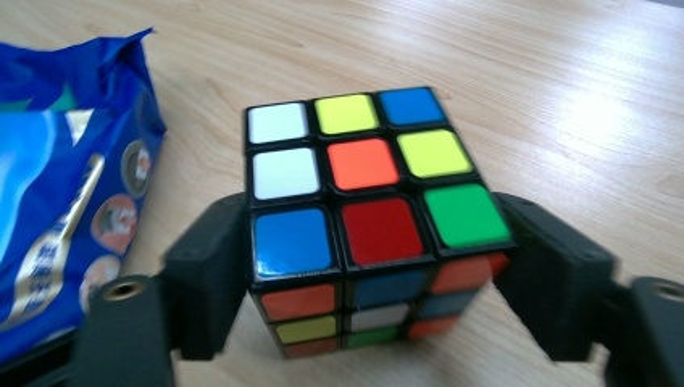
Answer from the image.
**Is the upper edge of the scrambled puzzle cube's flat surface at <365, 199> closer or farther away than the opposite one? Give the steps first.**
Normal (right, down, forward): (0.02, -0.58, -0.81)
Result: Farther away.

